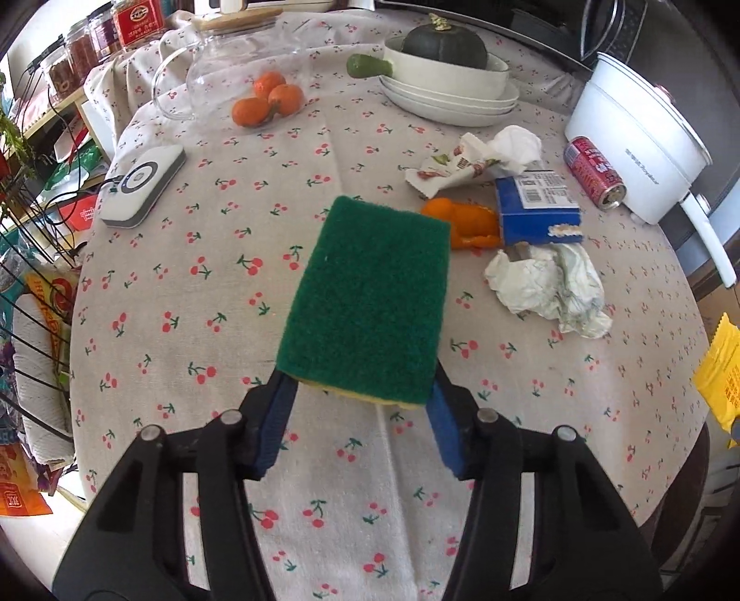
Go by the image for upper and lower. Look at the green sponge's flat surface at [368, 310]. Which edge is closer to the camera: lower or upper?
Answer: The lower edge
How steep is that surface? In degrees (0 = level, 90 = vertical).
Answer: 2 deg
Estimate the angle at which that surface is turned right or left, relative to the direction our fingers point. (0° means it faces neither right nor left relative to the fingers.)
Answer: Right by 2 deg
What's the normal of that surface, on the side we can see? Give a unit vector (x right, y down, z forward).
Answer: (0.09, -0.39, -0.92)
